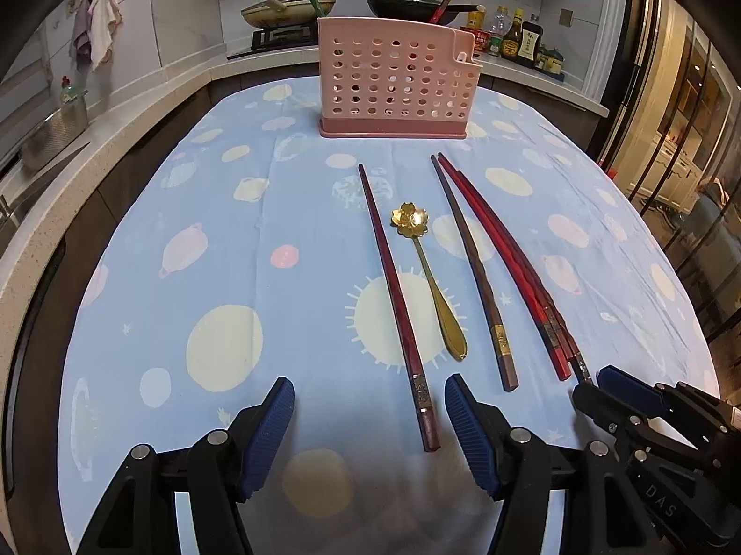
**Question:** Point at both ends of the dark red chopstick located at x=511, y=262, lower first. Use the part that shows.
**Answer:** x=566, y=379 and x=438, y=154

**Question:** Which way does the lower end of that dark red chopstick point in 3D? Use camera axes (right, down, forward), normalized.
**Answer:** x=0.20, y=0.78, z=-0.59

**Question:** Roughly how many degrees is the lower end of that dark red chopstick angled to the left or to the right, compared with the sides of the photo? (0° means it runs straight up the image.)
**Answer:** Right by 30 degrees

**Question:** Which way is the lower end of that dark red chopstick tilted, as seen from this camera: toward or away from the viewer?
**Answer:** Toward

